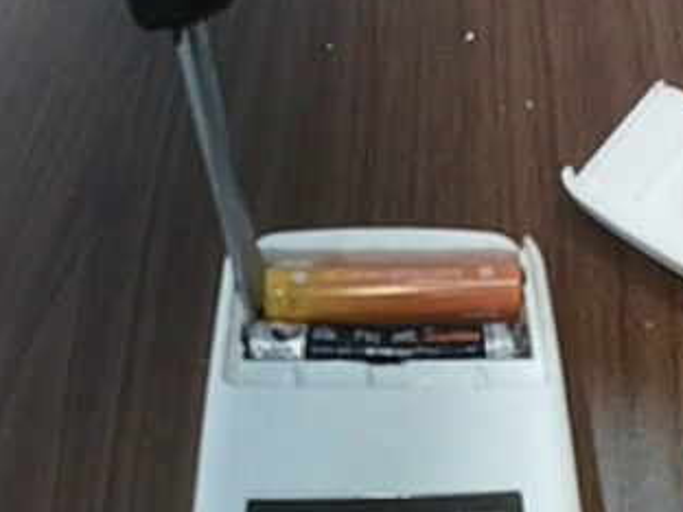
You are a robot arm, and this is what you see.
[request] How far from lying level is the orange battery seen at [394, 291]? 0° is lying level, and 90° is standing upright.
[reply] 23°
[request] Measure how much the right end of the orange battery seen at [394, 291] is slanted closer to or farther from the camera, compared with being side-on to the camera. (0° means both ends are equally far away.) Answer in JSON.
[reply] {"direction": "none", "degrees": 0}
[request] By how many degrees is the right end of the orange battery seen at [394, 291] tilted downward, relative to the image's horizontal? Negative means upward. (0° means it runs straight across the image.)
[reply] -2
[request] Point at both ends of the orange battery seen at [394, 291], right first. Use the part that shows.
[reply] [522, 287] and [265, 295]
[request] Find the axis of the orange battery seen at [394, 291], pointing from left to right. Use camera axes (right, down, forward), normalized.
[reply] [1.00, -0.03, -0.07]
